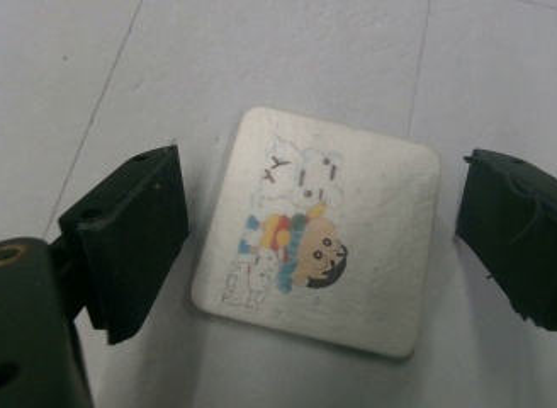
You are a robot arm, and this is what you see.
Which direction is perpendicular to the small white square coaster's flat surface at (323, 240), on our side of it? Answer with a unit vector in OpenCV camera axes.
(0.05, -0.26, -0.97)
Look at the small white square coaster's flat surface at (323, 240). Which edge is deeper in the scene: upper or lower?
Upper.
